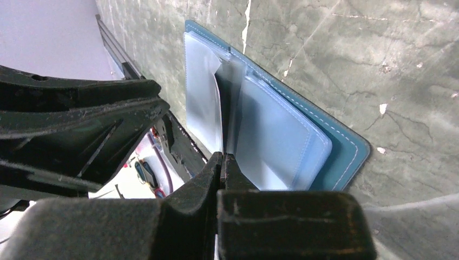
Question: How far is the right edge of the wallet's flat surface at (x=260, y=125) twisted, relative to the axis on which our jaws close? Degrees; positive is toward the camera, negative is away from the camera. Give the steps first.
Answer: Normal (right, down, forward): (-0.83, 0.30, -0.48)
Line between the fingertips: (1.00, 0.00, -0.02)
Result: 54

